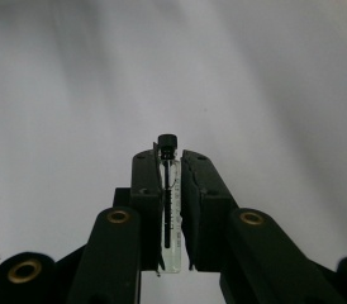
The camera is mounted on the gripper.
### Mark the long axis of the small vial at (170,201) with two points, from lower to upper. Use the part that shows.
(172,272) and (169,134)

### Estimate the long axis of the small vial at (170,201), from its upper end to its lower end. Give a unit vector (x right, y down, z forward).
(0.03, 0.91, -0.42)

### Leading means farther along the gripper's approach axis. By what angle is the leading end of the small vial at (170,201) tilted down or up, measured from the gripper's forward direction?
47° up

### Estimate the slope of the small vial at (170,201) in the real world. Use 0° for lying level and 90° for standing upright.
2°

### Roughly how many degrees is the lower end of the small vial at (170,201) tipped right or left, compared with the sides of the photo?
1° right

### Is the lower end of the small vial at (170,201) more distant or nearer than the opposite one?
nearer

